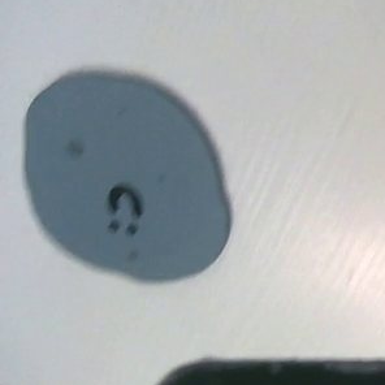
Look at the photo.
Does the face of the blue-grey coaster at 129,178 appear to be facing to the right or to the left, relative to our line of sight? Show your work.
Normal (right, down, forward): [-0.57, 0.21, -0.79]
Result: To the left.

